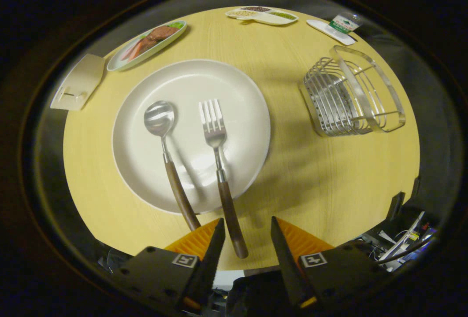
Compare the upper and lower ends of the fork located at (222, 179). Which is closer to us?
Lower
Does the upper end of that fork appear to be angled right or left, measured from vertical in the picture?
Left
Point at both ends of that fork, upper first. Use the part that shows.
(210, 99) and (243, 258)
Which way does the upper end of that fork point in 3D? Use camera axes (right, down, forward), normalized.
(-0.18, -0.94, 0.28)
